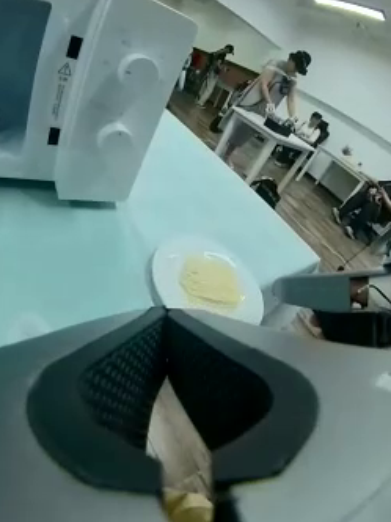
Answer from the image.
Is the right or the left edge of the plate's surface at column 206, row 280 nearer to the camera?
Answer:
The left edge.
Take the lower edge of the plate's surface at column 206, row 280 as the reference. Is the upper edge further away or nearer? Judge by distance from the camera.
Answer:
Further away.
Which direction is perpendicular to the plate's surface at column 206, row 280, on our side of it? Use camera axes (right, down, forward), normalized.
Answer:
(0.43, -0.58, -0.69)
